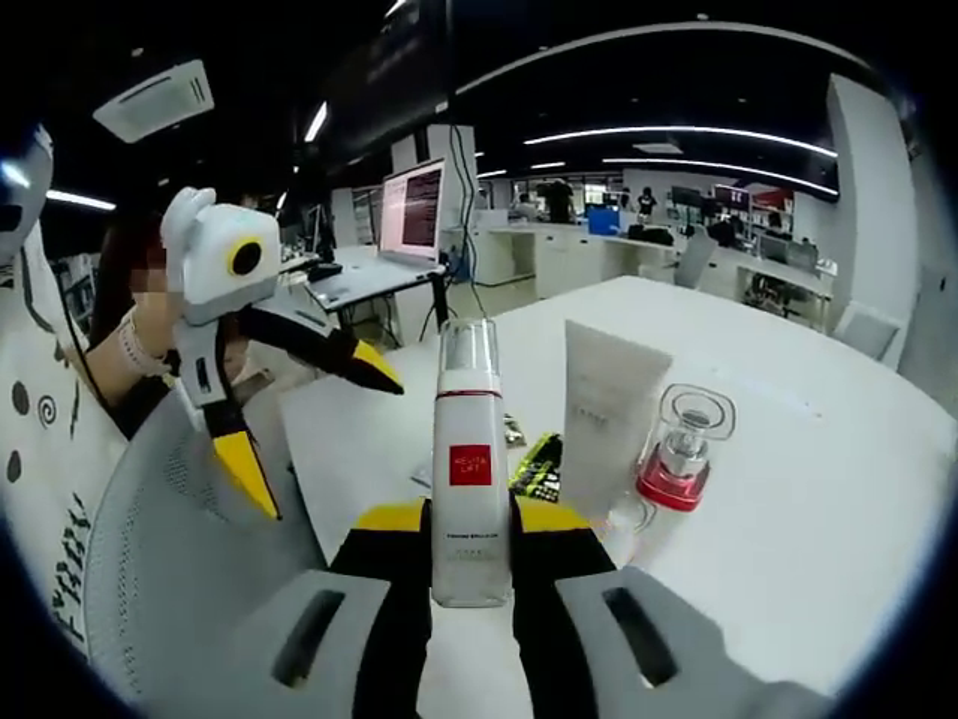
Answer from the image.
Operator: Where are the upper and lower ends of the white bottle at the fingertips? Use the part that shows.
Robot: column 470, row 321 and column 471, row 606
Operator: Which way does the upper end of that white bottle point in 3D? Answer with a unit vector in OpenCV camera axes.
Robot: x=-0.02, y=-0.80, z=0.60
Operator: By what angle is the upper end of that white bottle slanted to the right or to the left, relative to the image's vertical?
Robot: 0 deg
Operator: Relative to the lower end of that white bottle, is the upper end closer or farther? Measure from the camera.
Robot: farther
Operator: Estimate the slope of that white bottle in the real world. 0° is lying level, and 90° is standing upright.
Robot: 26 deg
